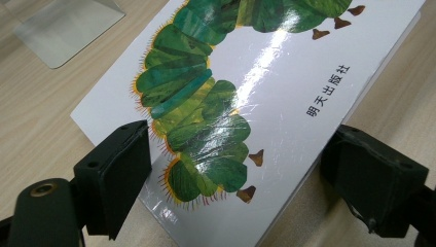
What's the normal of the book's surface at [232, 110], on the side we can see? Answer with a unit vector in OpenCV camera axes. x=-0.31, y=-0.36, z=-0.88
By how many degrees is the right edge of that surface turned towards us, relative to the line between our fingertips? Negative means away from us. 18
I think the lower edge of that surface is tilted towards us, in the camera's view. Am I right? Yes
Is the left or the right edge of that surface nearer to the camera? The right edge
